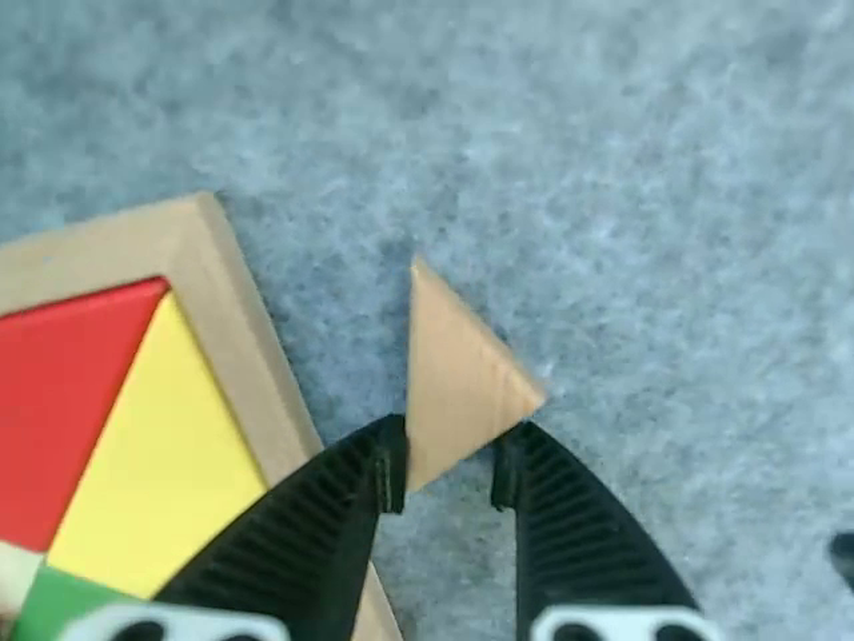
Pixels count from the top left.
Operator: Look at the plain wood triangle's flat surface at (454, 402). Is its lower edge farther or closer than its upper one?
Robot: Farther
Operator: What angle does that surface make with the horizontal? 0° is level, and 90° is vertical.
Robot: 17 degrees
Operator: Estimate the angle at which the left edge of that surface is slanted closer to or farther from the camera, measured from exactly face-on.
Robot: 17 degrees farther
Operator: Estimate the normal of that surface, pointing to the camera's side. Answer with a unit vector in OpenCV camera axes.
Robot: (-0.29, 0.39, -0.87)
